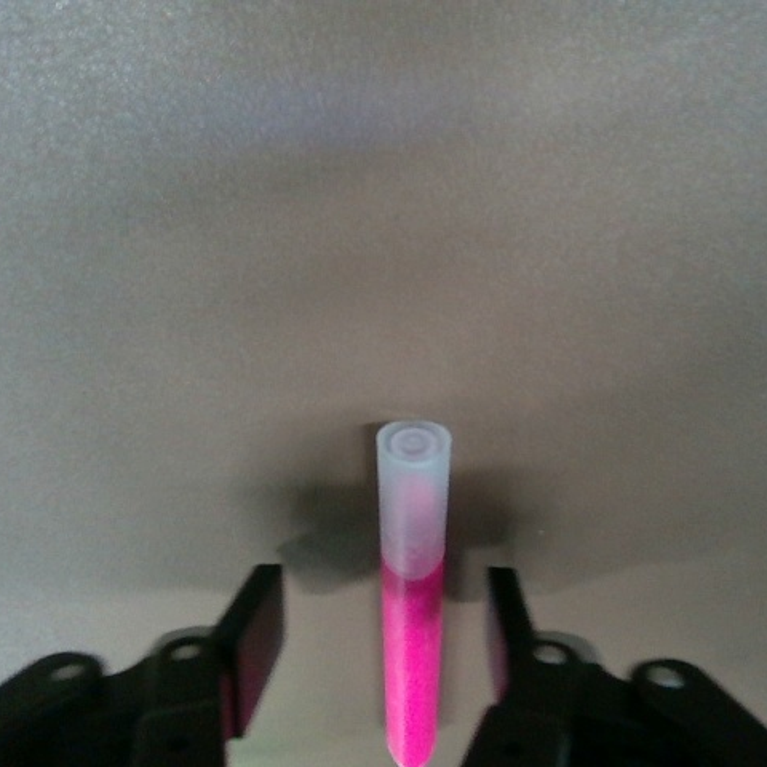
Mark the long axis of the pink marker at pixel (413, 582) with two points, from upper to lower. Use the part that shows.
(414, 422) and (410, 766)

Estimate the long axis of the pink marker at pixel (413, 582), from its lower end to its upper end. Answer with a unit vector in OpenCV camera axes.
[-0.02, -0.86, -0.52]

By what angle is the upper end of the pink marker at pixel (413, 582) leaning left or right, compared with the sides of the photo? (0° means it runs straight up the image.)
1° right

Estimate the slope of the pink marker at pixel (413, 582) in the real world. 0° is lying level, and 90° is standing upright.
3°

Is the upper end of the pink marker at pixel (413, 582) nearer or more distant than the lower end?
nearer

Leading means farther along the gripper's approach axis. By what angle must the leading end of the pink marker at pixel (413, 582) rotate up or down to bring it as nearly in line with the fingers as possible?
turn it 63° up

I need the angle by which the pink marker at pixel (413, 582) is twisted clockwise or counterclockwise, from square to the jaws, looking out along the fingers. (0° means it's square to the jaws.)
2° clockwise

